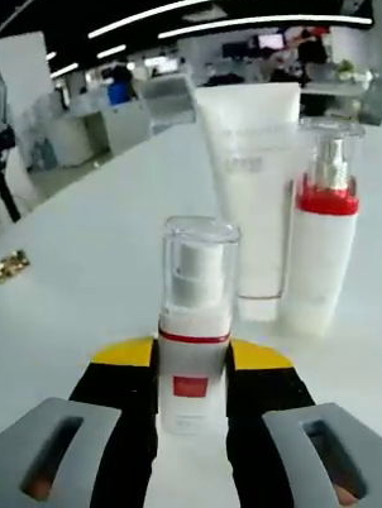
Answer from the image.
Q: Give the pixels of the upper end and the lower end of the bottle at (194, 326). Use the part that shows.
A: (202, 216) and (186, 434)
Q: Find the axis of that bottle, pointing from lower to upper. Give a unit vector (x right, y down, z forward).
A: x=0.05, y=-0.94, z=-0.34
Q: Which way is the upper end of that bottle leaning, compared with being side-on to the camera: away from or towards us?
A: towards us
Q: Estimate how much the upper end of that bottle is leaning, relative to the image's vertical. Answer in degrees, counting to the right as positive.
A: 4
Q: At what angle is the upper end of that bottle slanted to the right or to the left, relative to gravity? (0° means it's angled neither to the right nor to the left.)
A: 17 deg to the right
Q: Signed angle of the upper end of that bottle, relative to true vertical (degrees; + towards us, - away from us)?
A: -15
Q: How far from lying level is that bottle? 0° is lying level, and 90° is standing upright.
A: 68 deg
